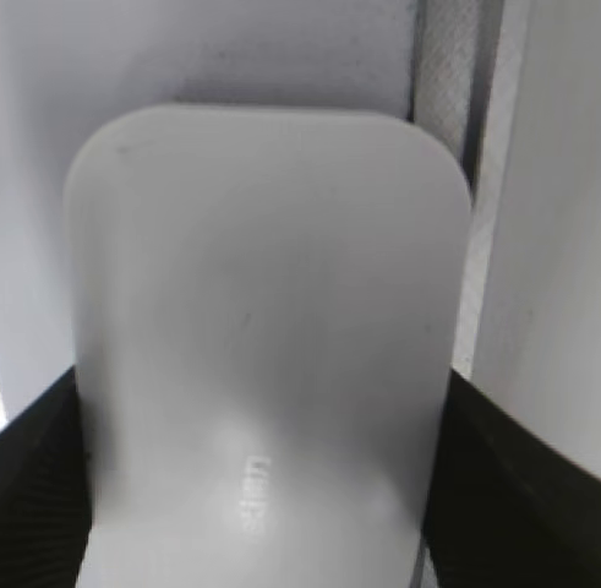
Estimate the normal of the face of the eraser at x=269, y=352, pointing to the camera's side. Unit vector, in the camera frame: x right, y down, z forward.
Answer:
x=0.06, y=0.32, z=-0.95
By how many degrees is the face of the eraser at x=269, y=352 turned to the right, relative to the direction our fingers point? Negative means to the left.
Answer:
-2
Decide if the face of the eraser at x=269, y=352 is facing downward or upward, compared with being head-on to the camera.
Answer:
Downward.
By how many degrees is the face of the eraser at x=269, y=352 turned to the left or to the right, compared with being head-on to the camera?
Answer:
1° to the right.
